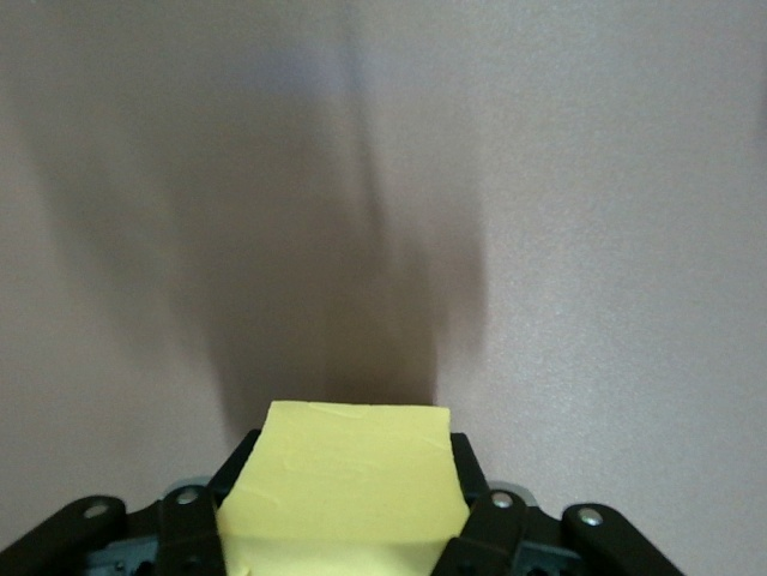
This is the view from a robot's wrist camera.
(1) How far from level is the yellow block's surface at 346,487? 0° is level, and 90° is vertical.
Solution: 87 degrees
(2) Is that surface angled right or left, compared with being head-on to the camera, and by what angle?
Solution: 0 degrees
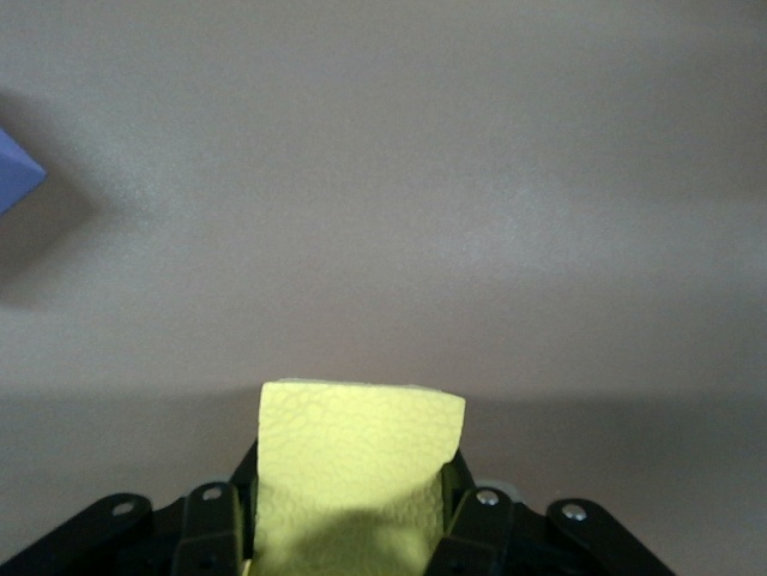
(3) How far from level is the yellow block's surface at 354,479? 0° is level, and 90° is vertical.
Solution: 8 degrees
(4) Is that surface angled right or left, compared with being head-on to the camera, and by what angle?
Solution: right by 5 degrees
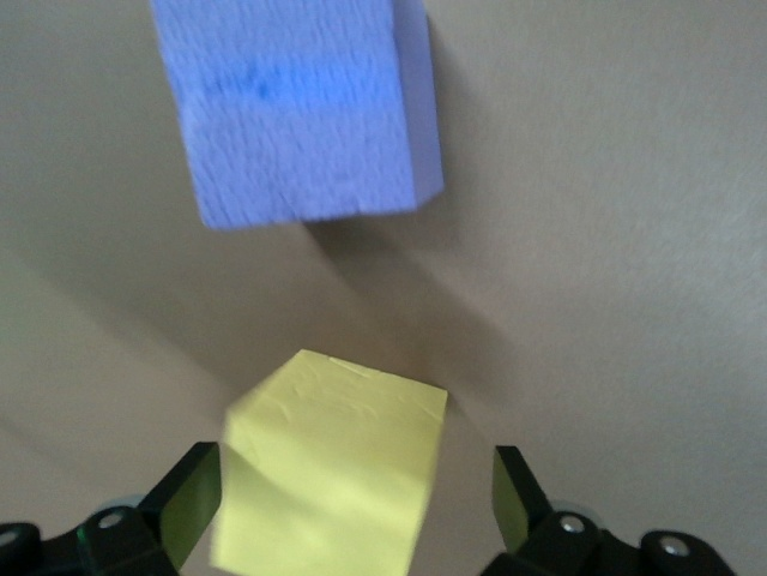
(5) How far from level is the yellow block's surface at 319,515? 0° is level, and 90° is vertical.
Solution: 2 degrees
